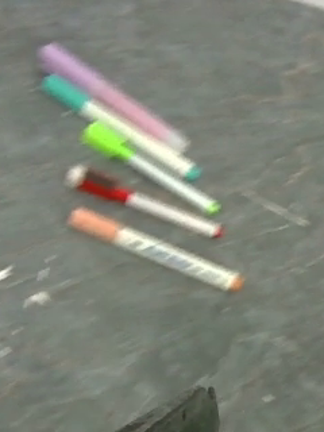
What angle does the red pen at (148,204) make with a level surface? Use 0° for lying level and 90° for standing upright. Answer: 2 degrees
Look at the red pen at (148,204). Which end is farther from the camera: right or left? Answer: right
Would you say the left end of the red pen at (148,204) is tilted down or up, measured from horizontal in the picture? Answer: up
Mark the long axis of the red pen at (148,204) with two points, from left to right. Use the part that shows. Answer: (67,171) and (221,235)
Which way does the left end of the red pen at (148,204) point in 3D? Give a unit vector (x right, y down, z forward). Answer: [-0.91, -0.37, -0.18]
